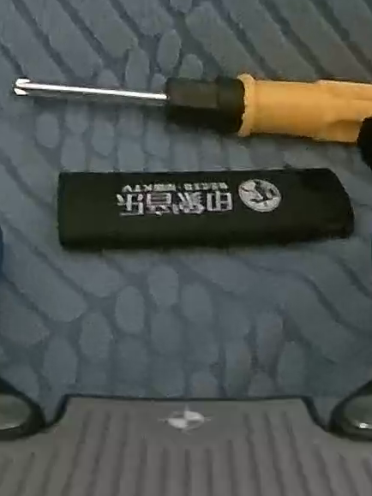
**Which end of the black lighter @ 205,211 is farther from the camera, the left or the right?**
right

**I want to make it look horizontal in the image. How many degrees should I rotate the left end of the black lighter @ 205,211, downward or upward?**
0°

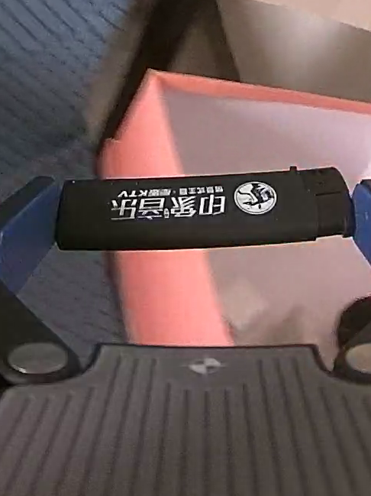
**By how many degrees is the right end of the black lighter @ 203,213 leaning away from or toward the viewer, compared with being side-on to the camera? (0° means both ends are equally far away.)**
away by 2°

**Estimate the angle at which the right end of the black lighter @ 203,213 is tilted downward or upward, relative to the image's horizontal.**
up by 4°

